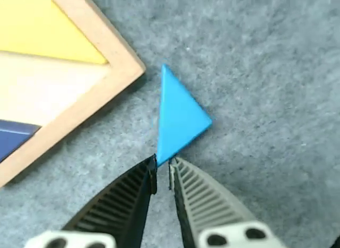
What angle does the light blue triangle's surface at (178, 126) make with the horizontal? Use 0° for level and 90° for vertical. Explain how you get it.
Normal (right, down, forward): (-0.01, 0.33, -0.94)
Up: (-0.04, 0.47, -0.88)
Result: 8 degrees.
